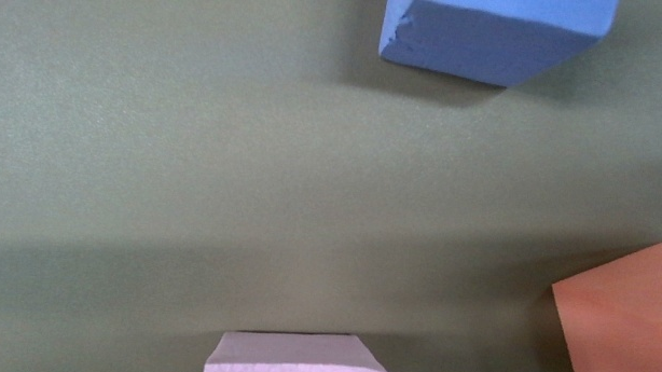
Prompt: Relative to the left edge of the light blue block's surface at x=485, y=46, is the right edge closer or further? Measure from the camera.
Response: closer

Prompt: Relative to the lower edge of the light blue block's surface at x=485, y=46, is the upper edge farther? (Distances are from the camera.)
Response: no

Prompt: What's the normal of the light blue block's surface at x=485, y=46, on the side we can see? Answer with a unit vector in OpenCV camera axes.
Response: x=-0.18, y=0.98, z=-0.05

